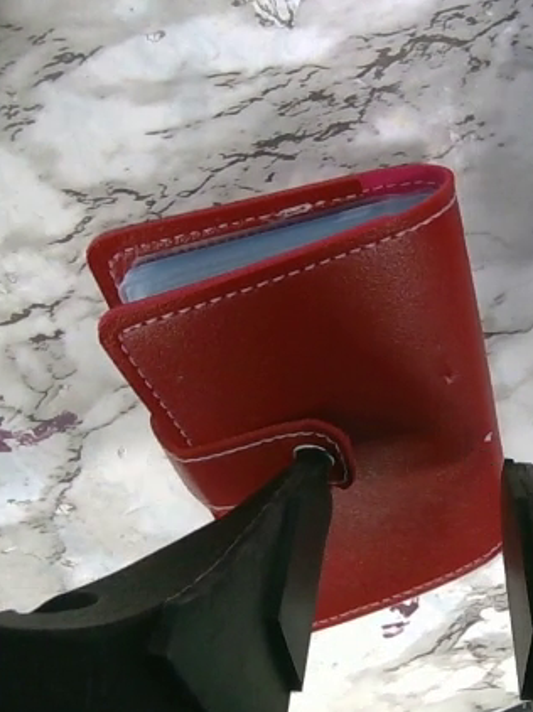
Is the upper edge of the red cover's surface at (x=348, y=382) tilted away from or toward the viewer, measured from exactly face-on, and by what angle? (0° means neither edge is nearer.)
32° toward

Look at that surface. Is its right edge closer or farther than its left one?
Farther

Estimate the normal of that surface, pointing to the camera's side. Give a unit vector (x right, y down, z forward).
[0.10, 0.48, -0.87]

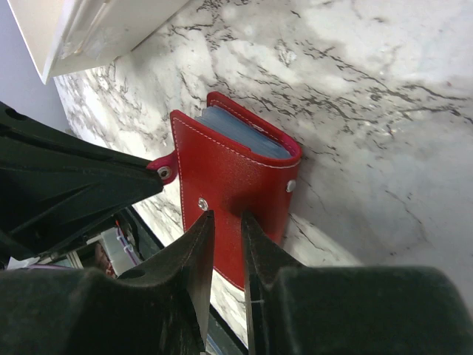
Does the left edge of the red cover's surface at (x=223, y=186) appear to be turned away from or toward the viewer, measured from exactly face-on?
Away

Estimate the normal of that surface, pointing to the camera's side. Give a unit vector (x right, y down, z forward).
[-0.65, 0.42, -0.64]

